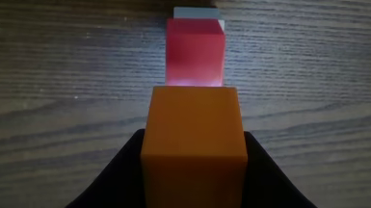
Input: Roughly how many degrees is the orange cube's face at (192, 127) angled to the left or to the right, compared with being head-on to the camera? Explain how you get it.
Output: Normal (right, down, forward): x=0.01, y=-0.71, z=-0.70
Result: 2 degrees right
